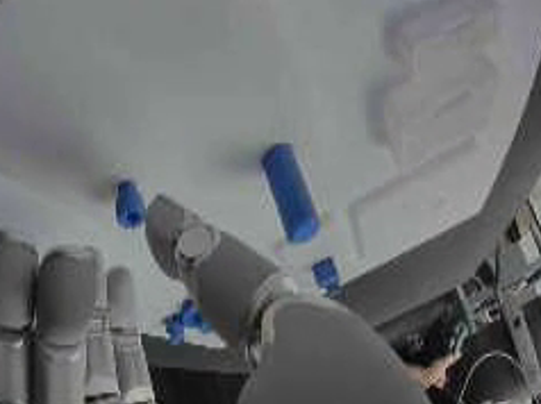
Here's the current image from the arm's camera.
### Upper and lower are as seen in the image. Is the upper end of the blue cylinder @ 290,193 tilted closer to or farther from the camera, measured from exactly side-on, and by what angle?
Farther by 37°.

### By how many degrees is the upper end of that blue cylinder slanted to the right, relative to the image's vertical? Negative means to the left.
-21

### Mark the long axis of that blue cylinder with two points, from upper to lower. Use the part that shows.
272,147 and 308,240

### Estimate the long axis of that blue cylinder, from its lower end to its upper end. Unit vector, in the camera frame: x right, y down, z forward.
[-0.31, -0.74, 0.59]

